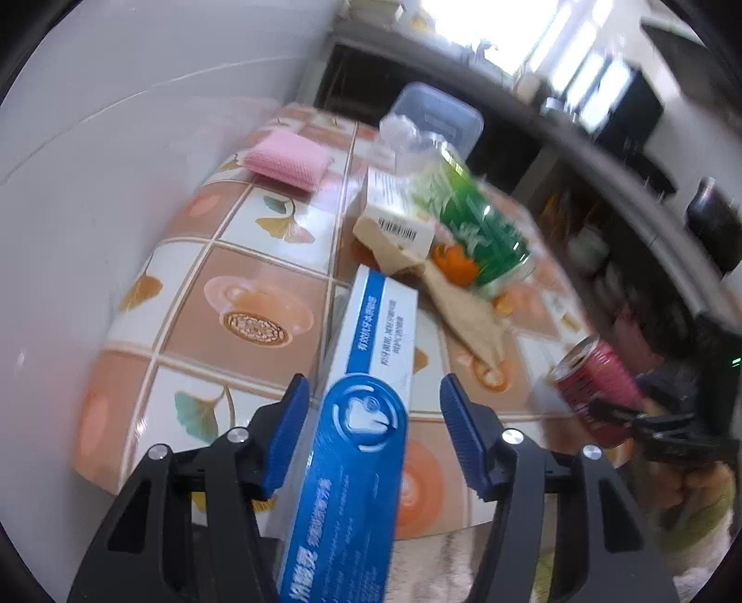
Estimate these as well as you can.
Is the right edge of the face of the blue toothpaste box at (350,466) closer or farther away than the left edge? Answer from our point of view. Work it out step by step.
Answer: Normal (right, down, forward): (0.33, -0.65, -0.68)
Result: farther away
